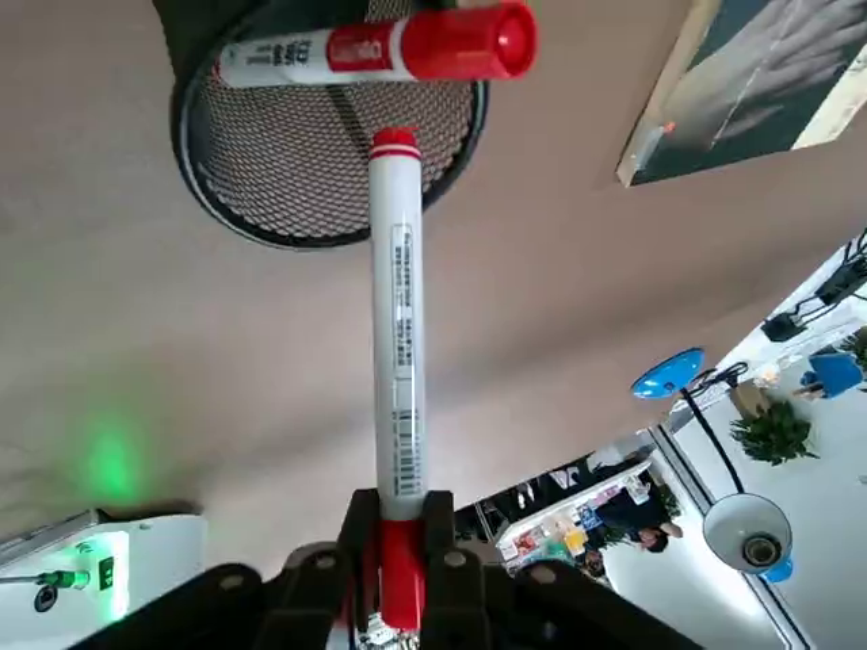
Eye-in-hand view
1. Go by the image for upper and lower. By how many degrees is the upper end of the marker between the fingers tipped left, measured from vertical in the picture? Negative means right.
2
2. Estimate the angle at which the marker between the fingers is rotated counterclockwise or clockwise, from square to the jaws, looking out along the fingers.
Counterclockwise by 1°
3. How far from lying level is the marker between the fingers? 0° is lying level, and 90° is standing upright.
55°
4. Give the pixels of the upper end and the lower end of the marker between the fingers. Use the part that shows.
<392, 129> and <406, 629>
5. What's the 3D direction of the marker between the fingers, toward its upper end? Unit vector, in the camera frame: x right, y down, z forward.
x=-0.03, y=-1.00, z=0.03
